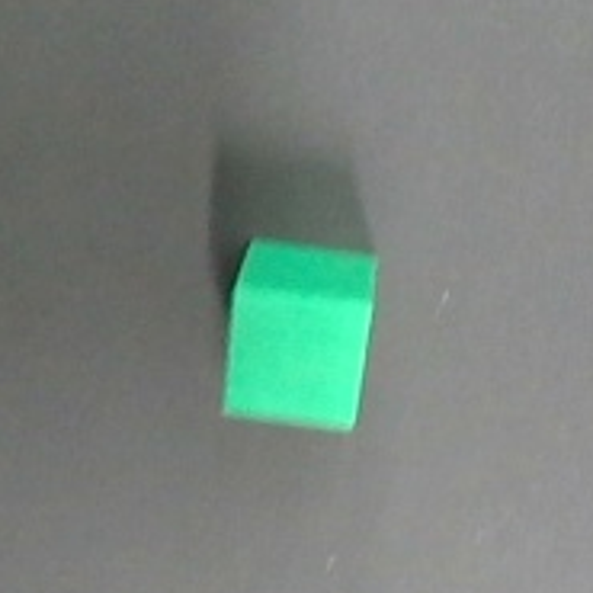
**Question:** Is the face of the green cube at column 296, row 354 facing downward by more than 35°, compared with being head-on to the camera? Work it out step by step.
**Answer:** Normal (right, down, forward): [-0.11, 0.36, -0.93]
Result: no

